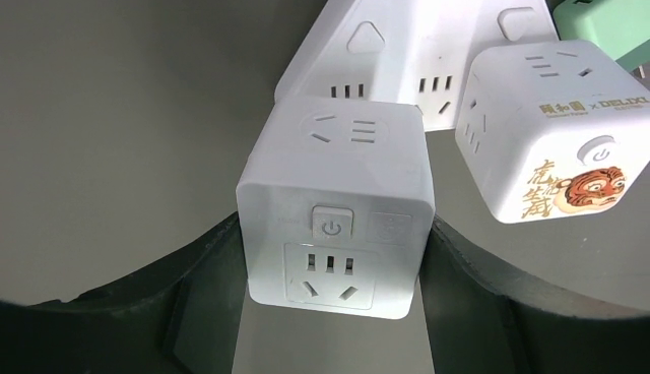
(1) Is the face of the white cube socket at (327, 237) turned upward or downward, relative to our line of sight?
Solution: down
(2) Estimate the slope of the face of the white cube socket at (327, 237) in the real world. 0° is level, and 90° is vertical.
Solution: 12 degrees
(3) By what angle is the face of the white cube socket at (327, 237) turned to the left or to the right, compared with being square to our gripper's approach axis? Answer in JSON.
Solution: {"direction": "left", "degrees": 5}
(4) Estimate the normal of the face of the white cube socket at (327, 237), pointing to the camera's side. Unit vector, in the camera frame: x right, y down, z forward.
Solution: [-0.11, 0.56, -0.82]
